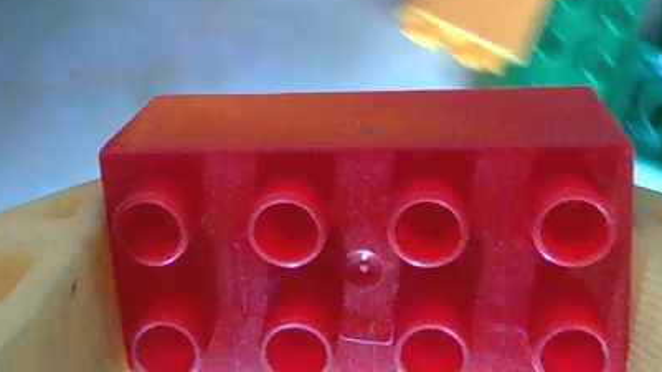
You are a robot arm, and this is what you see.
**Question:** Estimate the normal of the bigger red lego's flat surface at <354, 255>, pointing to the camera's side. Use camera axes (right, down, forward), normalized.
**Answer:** (-0.08, 0.45, -0.89)

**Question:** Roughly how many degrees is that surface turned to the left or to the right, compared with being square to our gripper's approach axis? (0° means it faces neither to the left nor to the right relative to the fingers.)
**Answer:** Left by 1°.

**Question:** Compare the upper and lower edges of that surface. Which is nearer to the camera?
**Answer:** Upper.

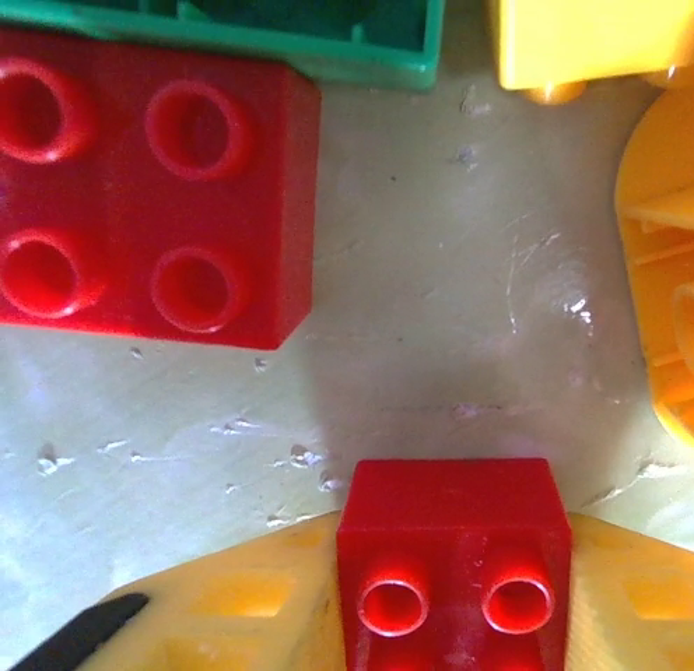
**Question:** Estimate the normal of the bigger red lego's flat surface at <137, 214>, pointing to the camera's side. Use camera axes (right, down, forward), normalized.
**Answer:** (-0.12, 0.28, -0.95)

